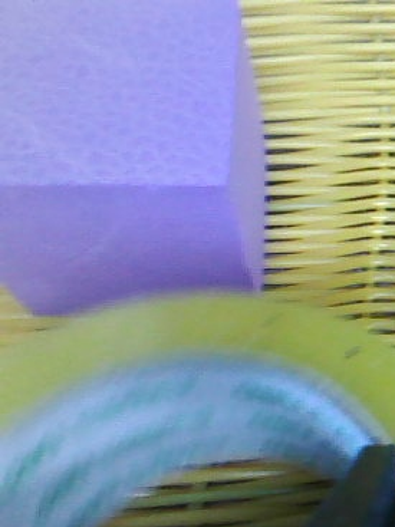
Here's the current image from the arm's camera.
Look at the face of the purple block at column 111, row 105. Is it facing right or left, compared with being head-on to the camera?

left

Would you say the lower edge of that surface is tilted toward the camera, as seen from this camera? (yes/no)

yes

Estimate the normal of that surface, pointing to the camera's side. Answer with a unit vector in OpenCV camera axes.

(-0.19, -0.54, -0.82)

